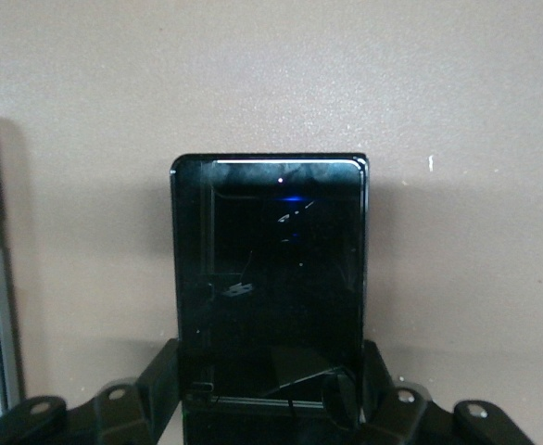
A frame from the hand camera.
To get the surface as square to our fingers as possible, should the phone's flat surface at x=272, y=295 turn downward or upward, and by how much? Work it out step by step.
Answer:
Normal (right, down, forward): x=-0.15, y=0.12, z=-0.98
Fingers: x=0.07, y=-0.11, z=0.99
Result: 0°
